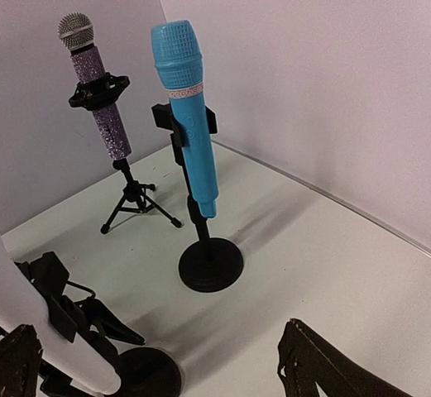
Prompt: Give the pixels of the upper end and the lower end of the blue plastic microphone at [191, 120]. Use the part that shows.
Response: [167, 23] and [211, 217]

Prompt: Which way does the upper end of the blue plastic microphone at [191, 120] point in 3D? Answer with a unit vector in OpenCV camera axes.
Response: [-0.13, -0.75, -0.65]

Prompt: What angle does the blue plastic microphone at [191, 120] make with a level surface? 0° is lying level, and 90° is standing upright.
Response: 86°

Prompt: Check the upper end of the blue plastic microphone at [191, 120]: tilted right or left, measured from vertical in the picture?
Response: left

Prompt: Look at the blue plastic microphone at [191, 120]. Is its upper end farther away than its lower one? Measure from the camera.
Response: no

